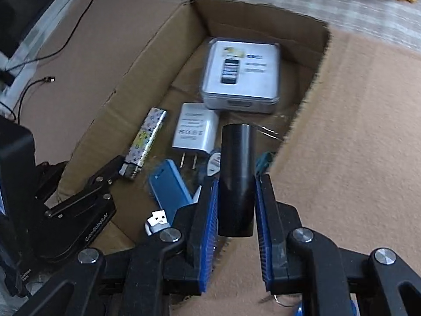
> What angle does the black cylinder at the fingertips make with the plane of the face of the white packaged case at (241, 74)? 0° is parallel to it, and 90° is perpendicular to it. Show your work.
Ends: upper (237, 123); lower (236, 237)
Axis, lower to upper (right, down, forward): x=0.02, y=-1.00, z=0.02
Other normal: x=-0.11, y=-0.33, z=-0.94
Result: 18 degrees
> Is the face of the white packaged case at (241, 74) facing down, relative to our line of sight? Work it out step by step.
Normal (right, down, forward): x=-0.11, y=-0.33, z=-0.94
Result: no
